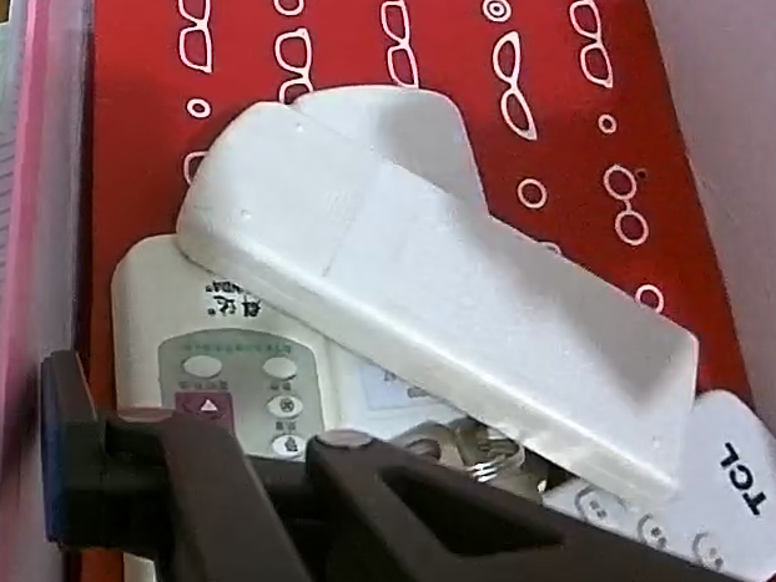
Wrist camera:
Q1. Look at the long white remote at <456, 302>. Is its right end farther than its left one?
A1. yep

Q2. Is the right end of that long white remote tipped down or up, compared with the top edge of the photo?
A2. down

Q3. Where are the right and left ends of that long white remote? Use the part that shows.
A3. <698, 449> and <204, 158>

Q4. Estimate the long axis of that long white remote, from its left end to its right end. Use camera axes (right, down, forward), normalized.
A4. [0.86, 0.50, 0.08]

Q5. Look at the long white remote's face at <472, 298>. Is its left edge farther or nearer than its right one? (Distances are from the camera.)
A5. nearer

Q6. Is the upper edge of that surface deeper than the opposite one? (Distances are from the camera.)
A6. yep

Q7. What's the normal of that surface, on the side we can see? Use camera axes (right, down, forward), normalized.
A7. [0.36, -0.49, -0.79]

